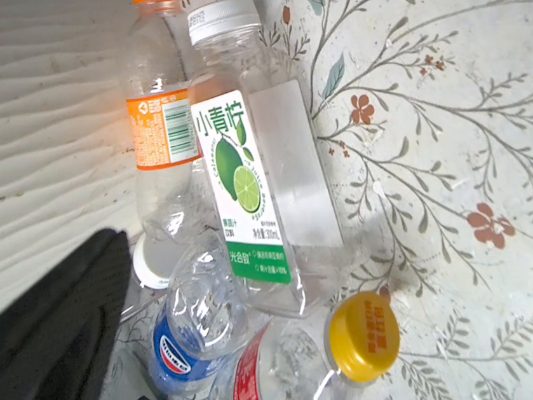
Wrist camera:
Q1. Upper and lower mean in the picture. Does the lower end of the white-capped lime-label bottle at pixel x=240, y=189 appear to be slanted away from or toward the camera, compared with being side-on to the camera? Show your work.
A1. Ends: lower x=267, y=294; upper x=216, y=95
Axis, upper to lower (right, down, forward): [0.30, 0.93, 0.23]
Result: away from the camera

